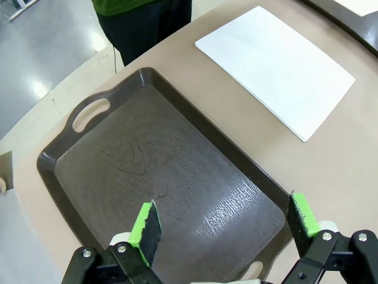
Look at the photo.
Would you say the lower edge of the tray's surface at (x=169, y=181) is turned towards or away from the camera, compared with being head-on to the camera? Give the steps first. Normal (right, down, forward): x=-0.06, y=-0.34, z=-0.94
Result: towards the camera
